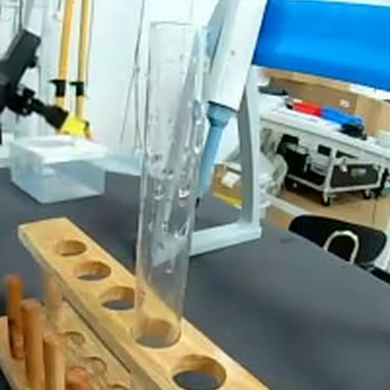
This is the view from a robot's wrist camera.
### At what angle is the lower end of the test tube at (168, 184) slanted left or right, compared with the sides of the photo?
4 degrees left

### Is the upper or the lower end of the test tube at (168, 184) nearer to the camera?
upper

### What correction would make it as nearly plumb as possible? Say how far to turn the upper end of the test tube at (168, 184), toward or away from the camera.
turn it 2 degrees toward the camera

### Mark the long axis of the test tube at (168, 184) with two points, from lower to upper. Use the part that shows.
(155, 346) and (178, 23)

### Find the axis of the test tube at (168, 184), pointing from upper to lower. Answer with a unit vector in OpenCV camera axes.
(-0.09, 0.95, 0.28)

